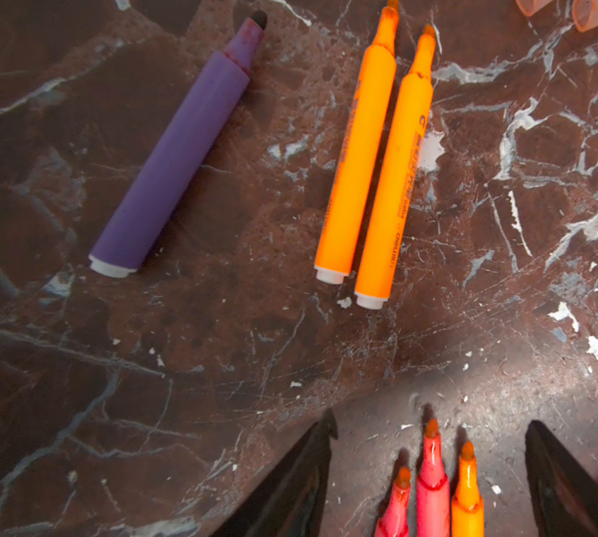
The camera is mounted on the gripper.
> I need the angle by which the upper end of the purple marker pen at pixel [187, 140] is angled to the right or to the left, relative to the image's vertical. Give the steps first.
Ends: upper [264, 13]; lower [106, 275]
Result: right by 31°
